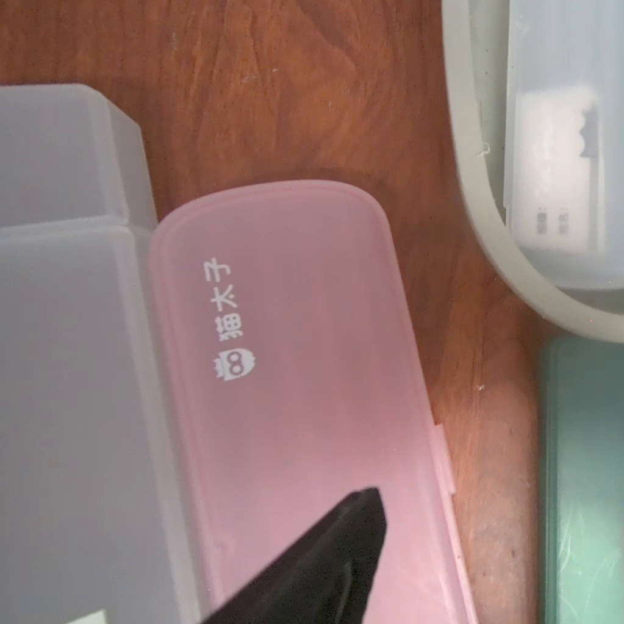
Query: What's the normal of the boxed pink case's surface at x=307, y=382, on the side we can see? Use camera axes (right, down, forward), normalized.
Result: [-0.14, -0.07, -0.99]
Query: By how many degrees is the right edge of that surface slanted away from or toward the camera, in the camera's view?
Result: 8 degrees toward
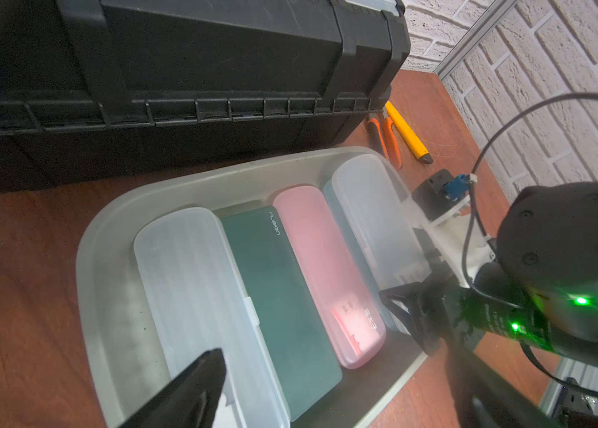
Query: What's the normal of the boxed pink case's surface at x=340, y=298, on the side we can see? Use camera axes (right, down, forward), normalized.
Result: [0.27, -0.40, -0.88]
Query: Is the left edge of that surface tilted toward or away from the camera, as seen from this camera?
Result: toward
